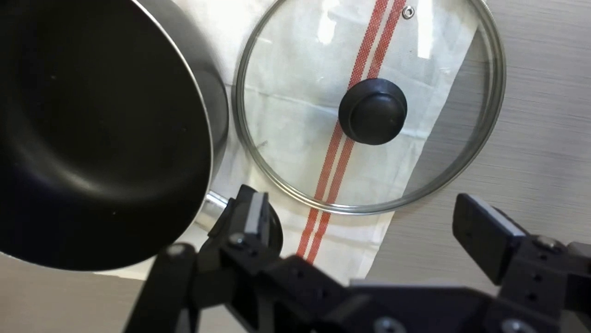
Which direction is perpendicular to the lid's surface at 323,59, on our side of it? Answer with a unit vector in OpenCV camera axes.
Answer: [-0.04, 0.43, -0.90]
